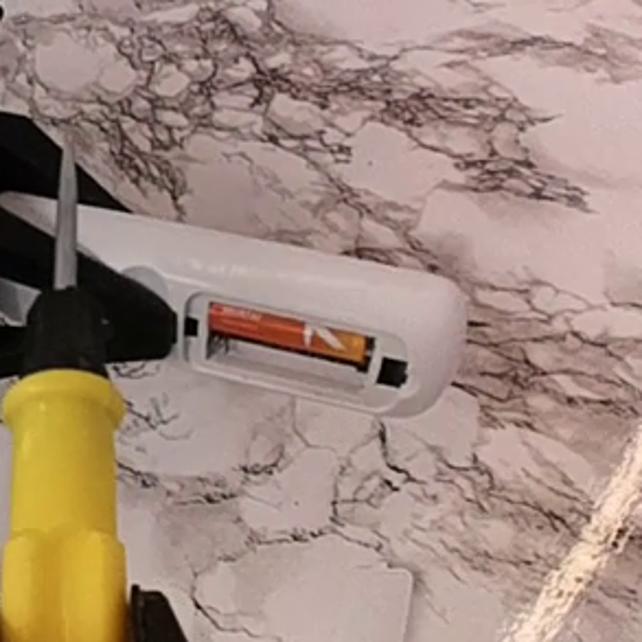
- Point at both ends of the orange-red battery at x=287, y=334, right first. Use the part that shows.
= x=368, y=353 and x=206, y=316
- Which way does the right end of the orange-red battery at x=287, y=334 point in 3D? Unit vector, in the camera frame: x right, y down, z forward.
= x=0.98, y=0.22, z=-0.02
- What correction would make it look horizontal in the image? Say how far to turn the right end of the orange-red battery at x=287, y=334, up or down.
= Turn it 13 deg up.
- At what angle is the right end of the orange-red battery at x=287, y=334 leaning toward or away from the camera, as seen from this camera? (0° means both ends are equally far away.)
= 3 deg toward the camera.
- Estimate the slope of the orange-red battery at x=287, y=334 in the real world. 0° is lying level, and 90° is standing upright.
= 17 deg.
